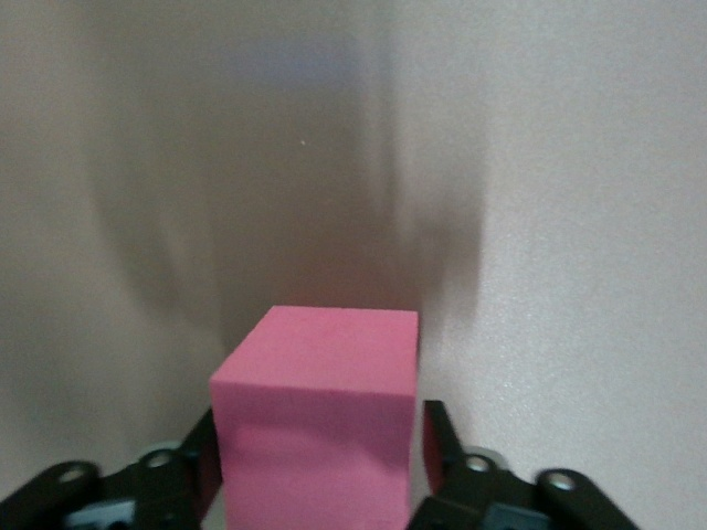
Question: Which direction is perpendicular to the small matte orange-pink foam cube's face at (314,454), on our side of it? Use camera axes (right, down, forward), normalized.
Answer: (-0.15, 0.28, -0.95)

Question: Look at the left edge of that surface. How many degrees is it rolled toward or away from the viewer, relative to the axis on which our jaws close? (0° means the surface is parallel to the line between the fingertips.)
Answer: 9 degrees away from the viewer

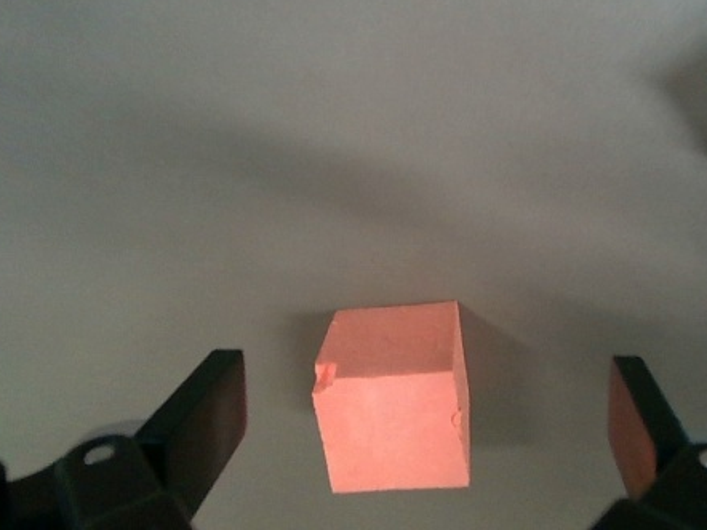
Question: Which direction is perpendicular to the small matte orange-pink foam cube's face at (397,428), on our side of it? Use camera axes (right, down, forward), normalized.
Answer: (-0.18, 0.43, -0.89)

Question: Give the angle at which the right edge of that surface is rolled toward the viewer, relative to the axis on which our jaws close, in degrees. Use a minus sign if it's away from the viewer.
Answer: 1

